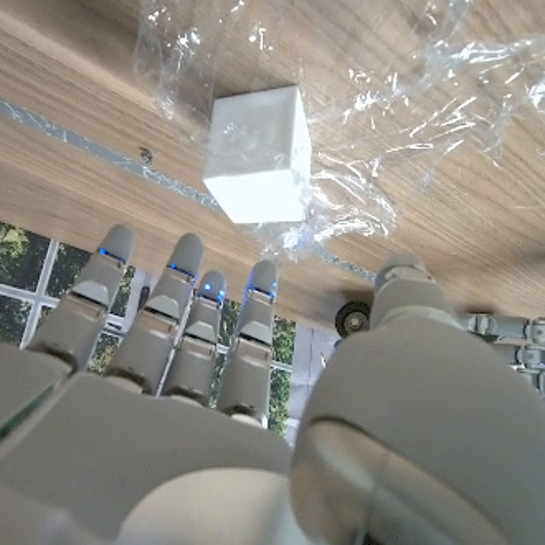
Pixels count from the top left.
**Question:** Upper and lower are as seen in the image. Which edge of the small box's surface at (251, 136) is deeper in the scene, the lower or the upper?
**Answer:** upper

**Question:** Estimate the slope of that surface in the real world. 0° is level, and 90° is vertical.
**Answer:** 90 deg

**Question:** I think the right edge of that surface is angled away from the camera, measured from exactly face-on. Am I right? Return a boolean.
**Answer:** false

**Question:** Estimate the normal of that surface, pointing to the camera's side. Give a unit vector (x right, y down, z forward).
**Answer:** (-0.21, -0.37, -0.90)

